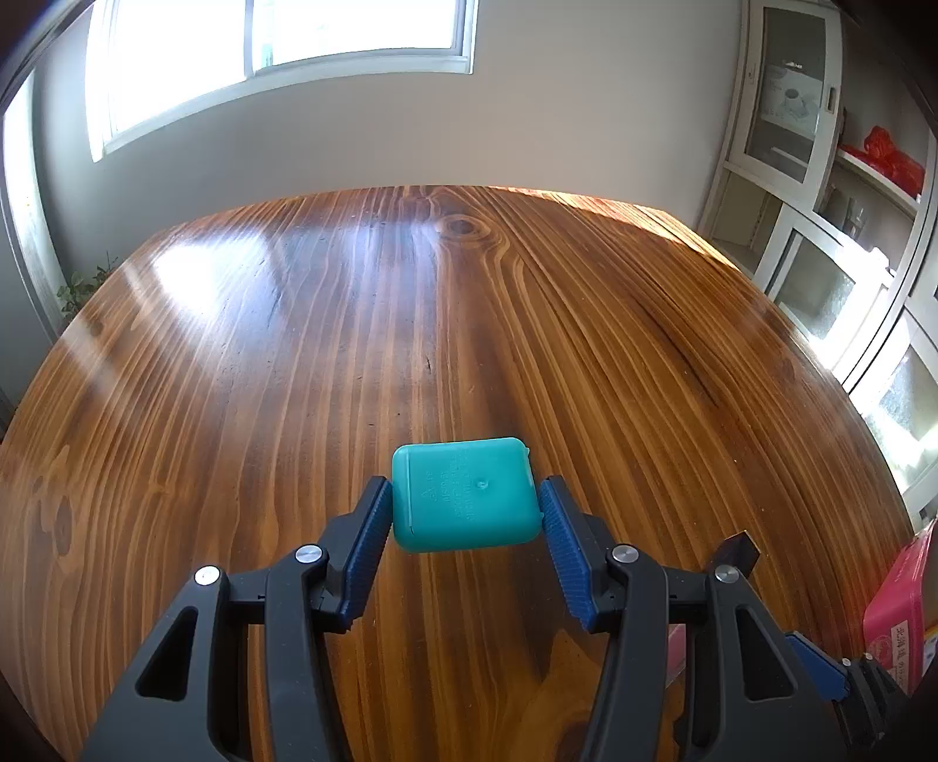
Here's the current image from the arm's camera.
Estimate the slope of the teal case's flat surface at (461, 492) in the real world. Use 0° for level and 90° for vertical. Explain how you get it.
Normal (right, down, forward): [0.03, -0.62, -0.79]
Up: [0.08, -0.69, -0.72]
Result: 7 deg
